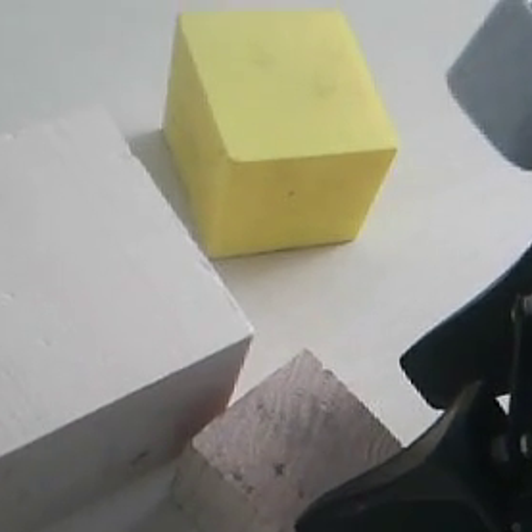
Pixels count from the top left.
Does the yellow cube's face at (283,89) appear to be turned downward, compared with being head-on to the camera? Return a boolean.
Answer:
false
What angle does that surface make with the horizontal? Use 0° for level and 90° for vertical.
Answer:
1 deg
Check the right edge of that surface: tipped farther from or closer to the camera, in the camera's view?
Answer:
farther
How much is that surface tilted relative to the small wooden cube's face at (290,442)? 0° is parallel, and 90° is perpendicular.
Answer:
1 deg
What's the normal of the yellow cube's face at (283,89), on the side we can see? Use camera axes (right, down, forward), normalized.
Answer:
x=0.17, y=-0.52, z=-0.84
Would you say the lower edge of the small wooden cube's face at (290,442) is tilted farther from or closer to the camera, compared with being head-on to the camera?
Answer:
closer
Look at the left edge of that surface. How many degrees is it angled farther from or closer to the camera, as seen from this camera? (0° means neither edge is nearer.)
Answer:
12 deg closer
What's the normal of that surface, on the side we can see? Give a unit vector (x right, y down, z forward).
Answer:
x=0.18, y=-0.50, z=-0.85
